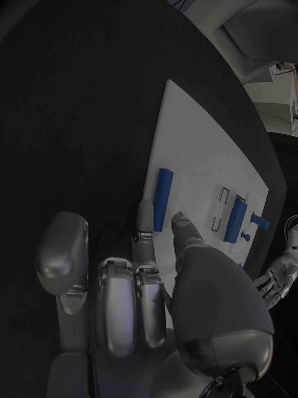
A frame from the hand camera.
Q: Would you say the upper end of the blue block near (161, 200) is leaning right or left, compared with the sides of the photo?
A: right
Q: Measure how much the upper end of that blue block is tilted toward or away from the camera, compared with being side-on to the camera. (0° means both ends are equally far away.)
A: 8° toward
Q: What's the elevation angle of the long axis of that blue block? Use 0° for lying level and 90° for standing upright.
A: 1°
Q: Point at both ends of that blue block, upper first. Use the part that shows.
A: (166, 168) and (156, 231)
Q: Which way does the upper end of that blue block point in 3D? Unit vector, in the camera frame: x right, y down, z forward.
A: x=0.17, y=-0.98, z=-0.14
